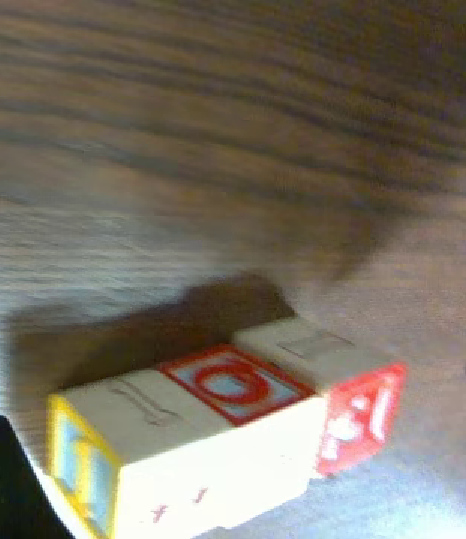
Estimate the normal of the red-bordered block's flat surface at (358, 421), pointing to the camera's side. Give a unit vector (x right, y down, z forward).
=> [0.74, 0.28, -0.61]
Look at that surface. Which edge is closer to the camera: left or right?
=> left
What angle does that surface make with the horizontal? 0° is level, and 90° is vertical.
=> 1°
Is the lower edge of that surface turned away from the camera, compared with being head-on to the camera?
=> yep
